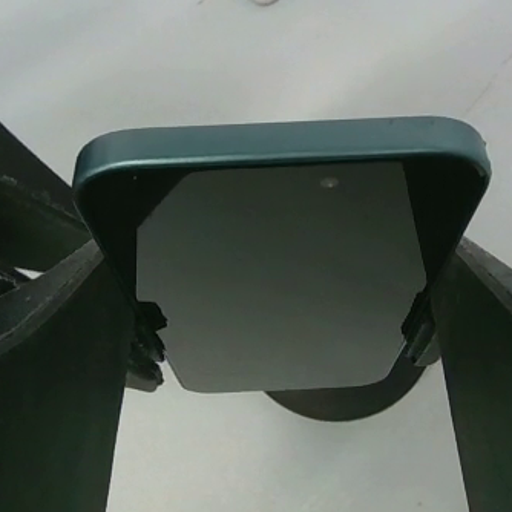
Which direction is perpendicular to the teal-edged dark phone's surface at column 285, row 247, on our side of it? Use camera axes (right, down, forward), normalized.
(0.02, 0.88, -0.47)

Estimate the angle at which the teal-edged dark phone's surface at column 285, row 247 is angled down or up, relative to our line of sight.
61 degrees down.

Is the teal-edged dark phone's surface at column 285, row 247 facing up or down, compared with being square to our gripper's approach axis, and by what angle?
3 degrees down.

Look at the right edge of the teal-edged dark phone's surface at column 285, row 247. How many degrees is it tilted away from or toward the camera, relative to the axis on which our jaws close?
3 degrees away.

